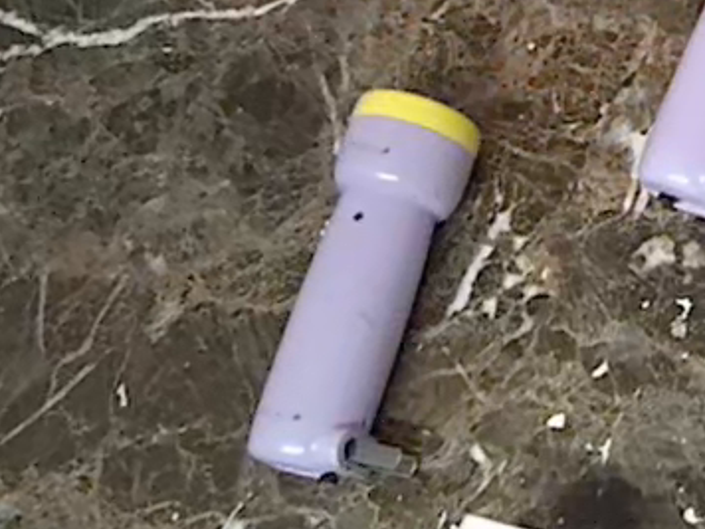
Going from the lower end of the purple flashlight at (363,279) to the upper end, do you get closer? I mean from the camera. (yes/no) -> No
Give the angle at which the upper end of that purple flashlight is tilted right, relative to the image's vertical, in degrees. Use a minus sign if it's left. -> 19
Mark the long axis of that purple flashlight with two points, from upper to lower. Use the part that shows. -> (427,97) and (294,475)
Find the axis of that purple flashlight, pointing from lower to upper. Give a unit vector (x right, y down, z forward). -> x=0.32, y=-0.94, z=0.15
